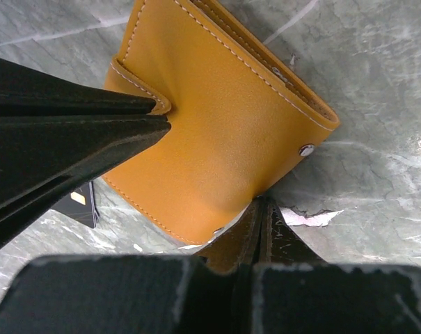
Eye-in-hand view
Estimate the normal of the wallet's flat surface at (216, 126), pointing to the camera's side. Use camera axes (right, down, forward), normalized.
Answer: x=-0.45, y=0.49, z=-0.75
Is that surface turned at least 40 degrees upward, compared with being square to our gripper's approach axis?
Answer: No
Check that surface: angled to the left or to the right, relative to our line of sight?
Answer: To the left
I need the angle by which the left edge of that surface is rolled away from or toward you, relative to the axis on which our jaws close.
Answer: Away from me by 15 degrees
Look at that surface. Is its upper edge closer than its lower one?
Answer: Yes
